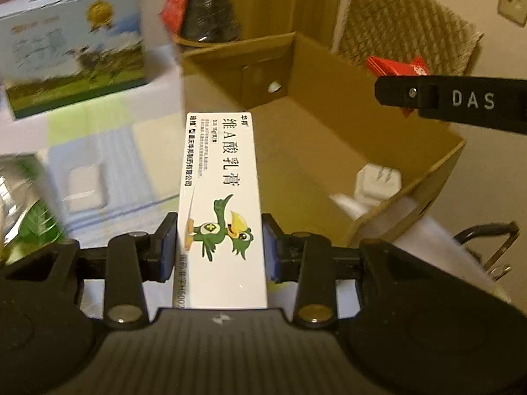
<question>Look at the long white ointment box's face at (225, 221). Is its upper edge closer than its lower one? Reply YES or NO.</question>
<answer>NO</answer>
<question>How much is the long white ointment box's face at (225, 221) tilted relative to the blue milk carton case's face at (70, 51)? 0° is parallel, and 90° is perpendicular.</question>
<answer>85°</answer>
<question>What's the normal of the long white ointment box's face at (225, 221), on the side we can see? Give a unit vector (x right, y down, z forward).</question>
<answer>x=0.08, y=-0.55, z=-0.83</answer>
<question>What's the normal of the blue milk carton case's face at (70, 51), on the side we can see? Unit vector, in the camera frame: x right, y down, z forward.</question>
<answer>x=0.53, y=0.68, z=-0.51</answer>
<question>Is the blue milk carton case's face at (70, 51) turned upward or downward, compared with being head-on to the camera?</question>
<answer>Down</answer>
